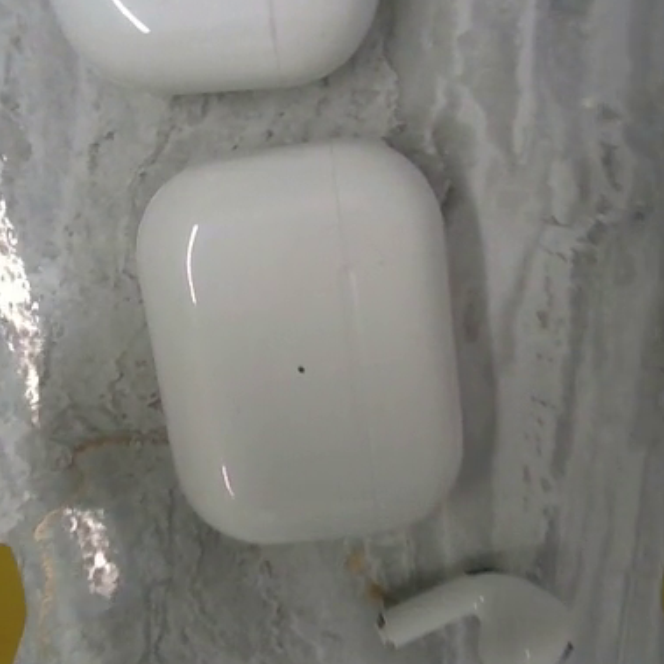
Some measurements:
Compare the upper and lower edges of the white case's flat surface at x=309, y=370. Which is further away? Lower.
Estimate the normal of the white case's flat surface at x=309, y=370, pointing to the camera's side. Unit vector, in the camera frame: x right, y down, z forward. x=0.05, y=0.20, z=-0.98
